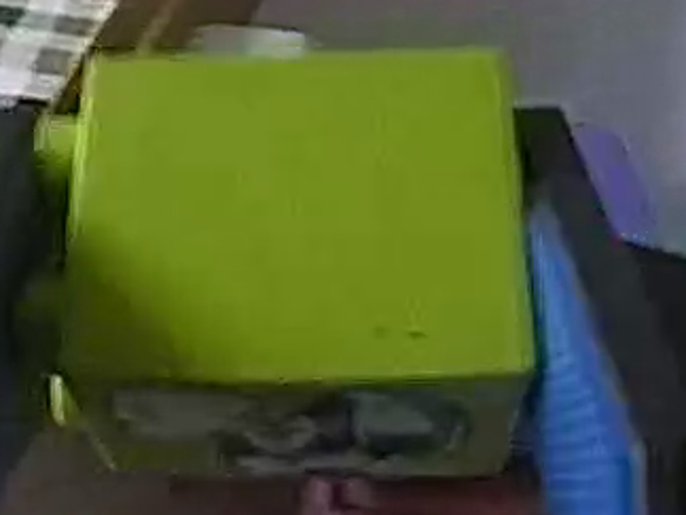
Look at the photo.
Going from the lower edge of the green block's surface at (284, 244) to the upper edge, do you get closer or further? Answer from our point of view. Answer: further
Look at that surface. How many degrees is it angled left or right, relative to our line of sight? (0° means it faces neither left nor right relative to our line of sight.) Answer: 0°
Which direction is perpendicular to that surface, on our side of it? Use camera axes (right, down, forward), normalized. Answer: [0.04, -0.34, -0.94]
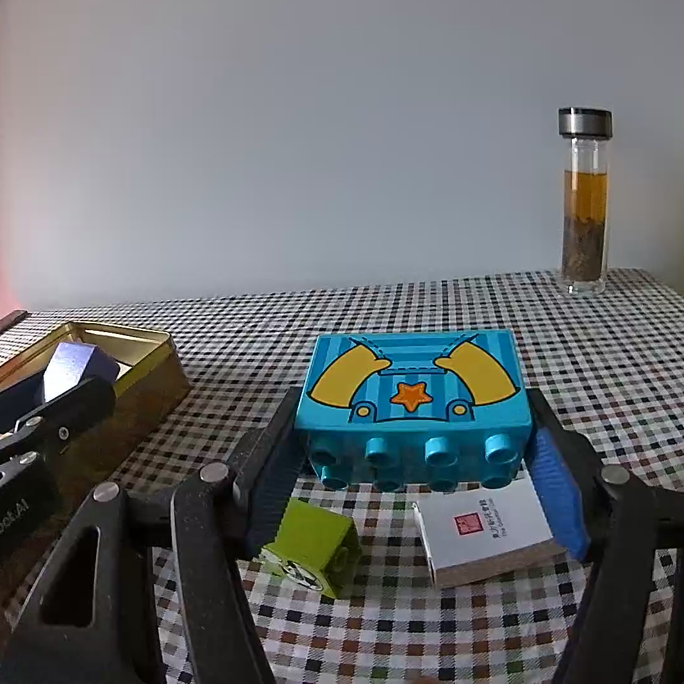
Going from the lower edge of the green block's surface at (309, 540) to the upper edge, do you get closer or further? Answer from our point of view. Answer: further
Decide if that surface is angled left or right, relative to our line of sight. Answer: left
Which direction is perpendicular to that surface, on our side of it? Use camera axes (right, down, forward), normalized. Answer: [-0.15, -0.87, -0.47]
